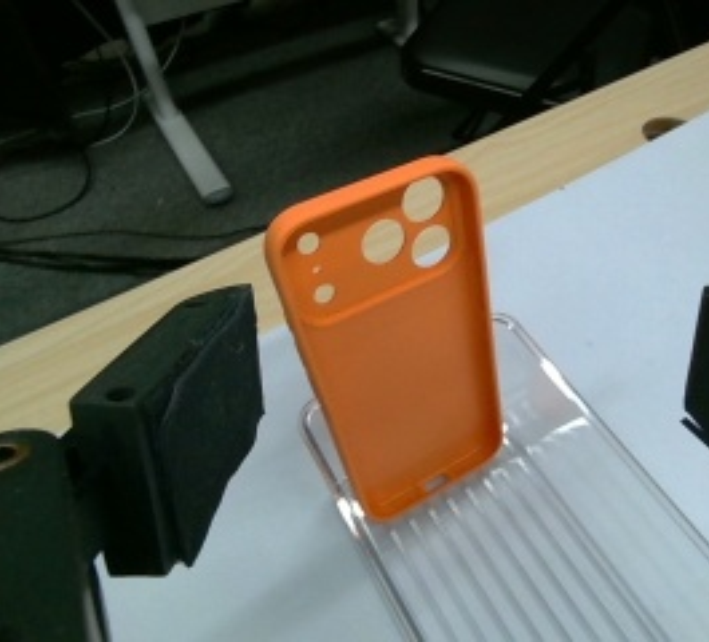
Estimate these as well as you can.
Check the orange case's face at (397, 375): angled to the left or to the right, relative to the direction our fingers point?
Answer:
right
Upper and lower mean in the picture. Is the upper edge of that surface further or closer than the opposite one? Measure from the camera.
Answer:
closer
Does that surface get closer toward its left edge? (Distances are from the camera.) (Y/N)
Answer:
Y
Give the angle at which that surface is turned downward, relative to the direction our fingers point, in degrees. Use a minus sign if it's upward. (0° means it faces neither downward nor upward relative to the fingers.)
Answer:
13
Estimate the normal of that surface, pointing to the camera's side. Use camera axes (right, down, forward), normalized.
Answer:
(0.36, 0.46, -0.81)
